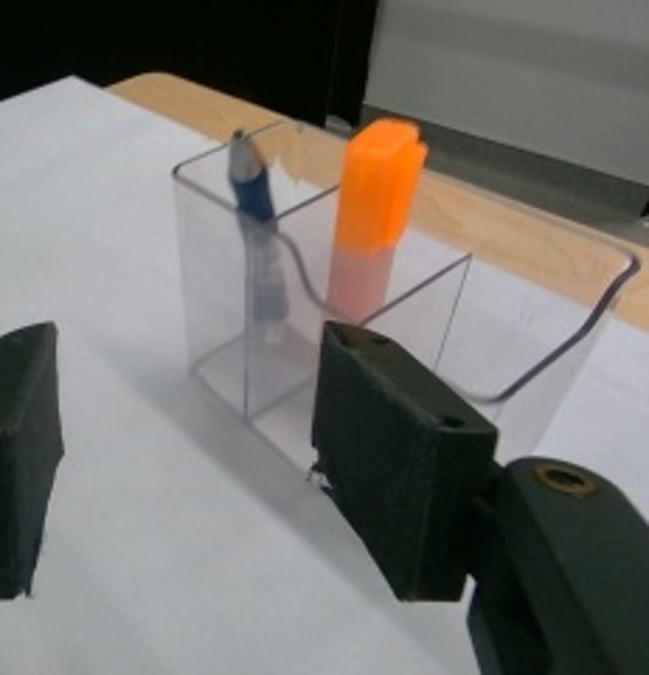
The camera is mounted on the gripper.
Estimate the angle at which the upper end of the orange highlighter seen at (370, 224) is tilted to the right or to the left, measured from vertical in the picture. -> 13 degrees right
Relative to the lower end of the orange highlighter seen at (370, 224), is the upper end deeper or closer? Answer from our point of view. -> Closer
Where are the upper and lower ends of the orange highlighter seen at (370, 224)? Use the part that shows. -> (393, 120) and (349, 321)
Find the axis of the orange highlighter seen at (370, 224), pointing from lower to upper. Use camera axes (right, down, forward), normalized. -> [0.13, -0.72, -0.68]
